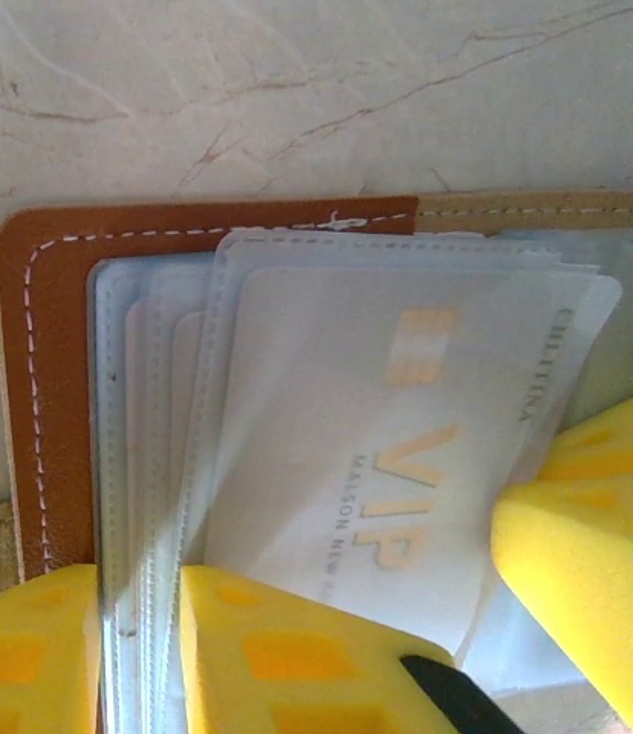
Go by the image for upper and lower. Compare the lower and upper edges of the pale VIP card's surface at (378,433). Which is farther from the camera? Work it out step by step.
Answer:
Normal (right, down, forward): [0.42, 0.40, -0.82]
Result: Lower.
